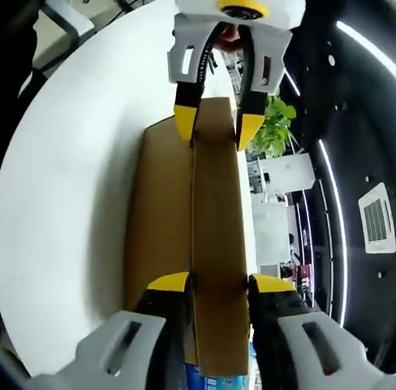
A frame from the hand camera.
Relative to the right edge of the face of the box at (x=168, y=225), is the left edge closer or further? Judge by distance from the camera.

Further

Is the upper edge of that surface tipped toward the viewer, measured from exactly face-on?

No

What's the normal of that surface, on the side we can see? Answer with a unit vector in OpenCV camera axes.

[-0.50, -0.35, -0.79]

